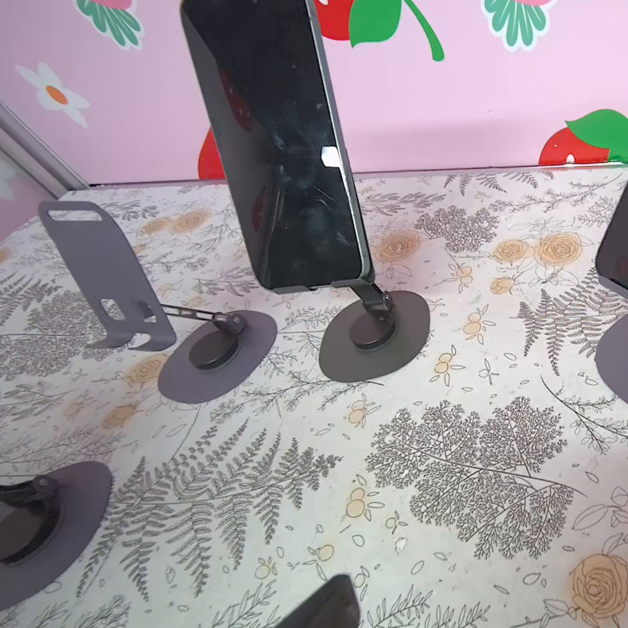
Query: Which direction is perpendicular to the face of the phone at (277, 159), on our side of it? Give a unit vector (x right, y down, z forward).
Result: x=-0.52, y=0.20, z=-0.83
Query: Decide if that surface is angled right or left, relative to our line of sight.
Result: Left
